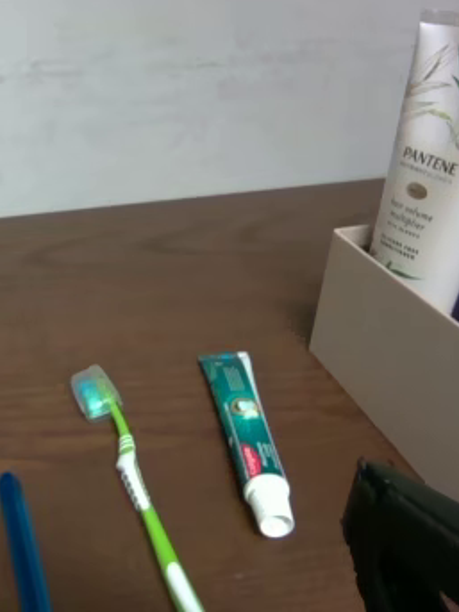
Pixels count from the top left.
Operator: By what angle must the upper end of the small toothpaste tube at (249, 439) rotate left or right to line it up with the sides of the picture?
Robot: Turn it right by 18 degrees.
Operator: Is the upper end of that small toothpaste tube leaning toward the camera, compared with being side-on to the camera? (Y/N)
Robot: N
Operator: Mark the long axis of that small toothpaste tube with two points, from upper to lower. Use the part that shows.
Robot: (220, 351) and (280, 536)
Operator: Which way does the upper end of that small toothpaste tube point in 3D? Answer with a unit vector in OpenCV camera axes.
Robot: [-0.20, -0.54, 0.82]
